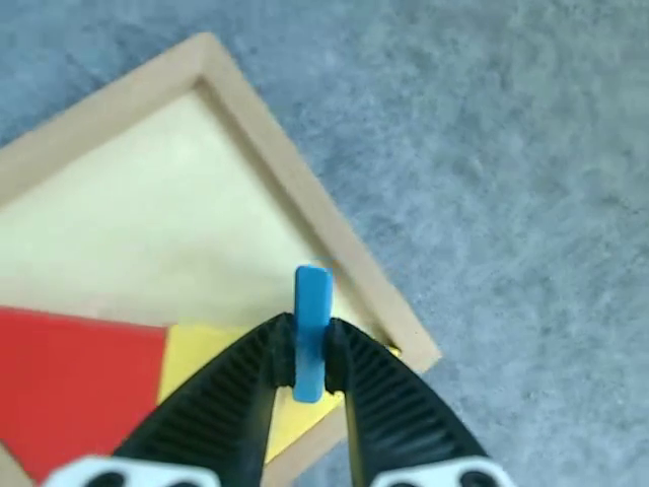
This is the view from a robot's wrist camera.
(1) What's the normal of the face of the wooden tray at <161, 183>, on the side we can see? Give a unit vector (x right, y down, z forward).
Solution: [0.24, -0.05, -0.97]
